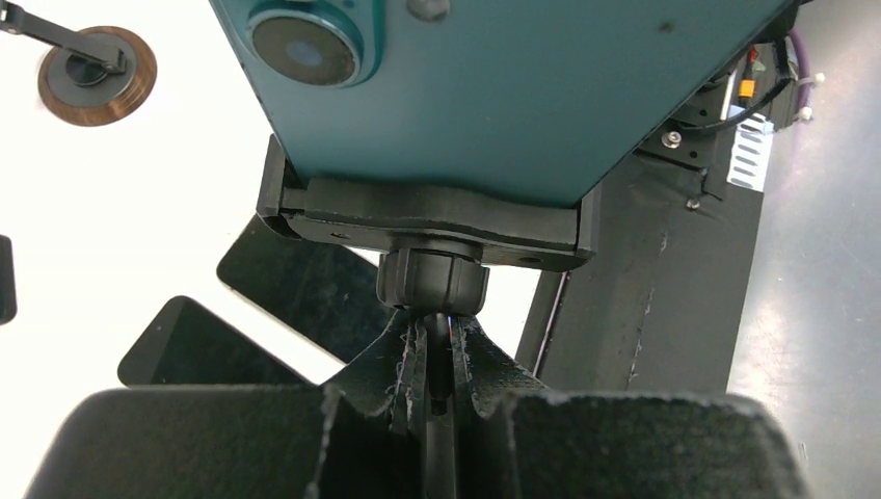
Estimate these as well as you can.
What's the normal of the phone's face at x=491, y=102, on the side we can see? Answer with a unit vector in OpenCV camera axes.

(-0.10, 0.95, -0.29)

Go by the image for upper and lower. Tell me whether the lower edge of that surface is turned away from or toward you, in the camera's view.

Away

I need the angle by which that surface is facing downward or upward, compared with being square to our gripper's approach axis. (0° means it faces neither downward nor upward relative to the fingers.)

Down by 23°

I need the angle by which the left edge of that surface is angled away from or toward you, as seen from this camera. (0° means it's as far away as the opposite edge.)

Away by 6°

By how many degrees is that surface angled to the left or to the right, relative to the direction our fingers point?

Left by 6°

